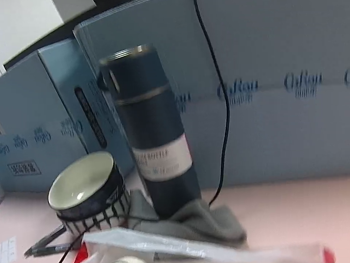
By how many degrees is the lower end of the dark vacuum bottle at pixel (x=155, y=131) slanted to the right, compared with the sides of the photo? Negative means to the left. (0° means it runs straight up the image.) 18
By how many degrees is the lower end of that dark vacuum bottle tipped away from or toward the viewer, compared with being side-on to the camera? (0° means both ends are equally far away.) away from the viewer by 21°
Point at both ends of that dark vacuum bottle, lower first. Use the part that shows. (x=180, y=215) and (x=125, y=49)
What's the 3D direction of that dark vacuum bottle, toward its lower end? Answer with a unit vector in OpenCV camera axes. (0.25, 0.91, 0.34)
